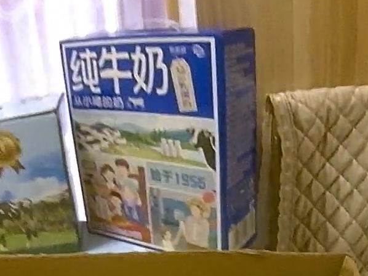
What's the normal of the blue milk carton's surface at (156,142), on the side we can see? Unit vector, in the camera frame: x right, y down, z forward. [-0.50, 0.27, -0.82]
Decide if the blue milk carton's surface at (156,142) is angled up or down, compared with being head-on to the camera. down
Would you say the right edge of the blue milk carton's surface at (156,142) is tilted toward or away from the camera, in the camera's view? toward
